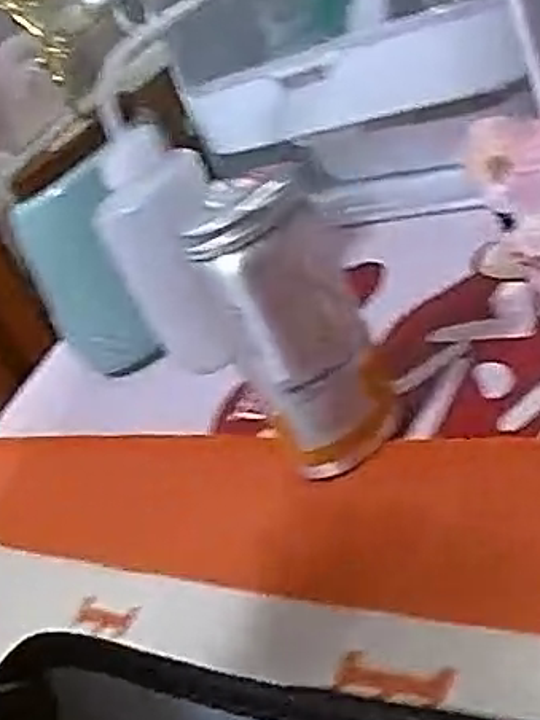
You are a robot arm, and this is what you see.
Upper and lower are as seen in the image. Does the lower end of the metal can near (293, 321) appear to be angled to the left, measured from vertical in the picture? no
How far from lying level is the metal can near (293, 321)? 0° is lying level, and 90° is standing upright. 82 degrees
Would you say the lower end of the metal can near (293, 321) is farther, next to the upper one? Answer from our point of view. yes
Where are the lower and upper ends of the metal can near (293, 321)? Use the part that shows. (358, 464) and (237, 175)
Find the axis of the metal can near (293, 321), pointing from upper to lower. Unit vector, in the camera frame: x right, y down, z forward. (0.44, 0.83, 0.34)
